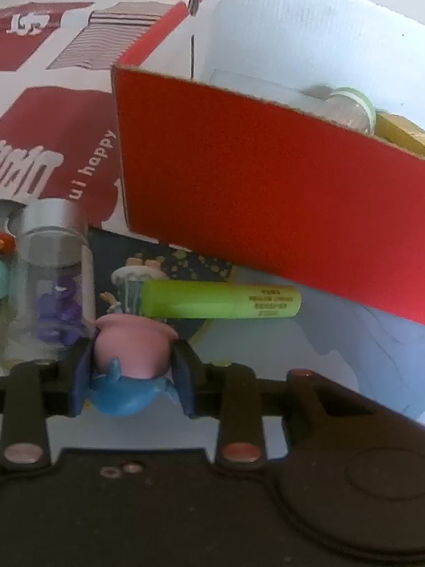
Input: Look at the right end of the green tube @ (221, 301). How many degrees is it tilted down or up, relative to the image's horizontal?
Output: Down by 1°
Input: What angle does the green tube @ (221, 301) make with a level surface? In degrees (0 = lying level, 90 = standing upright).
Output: 15°
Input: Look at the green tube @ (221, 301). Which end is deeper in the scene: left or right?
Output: Right
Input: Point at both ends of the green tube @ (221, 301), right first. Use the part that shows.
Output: (301, 302) and (141, 299)
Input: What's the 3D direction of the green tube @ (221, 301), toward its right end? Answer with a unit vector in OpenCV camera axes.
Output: (0.91, 0.04, 0.41)
